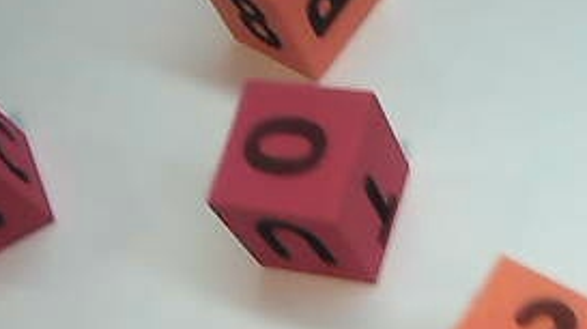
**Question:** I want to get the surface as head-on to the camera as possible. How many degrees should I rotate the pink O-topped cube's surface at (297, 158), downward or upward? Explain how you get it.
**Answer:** Normal (right, down, forward): [-0.35, -0.49, -0.79]
Result: turn it down by 32 deg

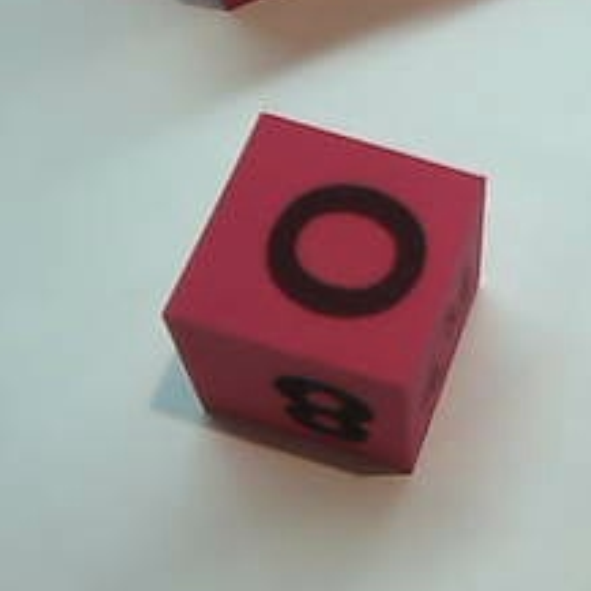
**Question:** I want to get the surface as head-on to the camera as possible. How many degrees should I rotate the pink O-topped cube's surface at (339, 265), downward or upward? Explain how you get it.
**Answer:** Normal (right, down, forward): [-0.08, -0.44, -0.90]
Result: turn it down by 27 deg

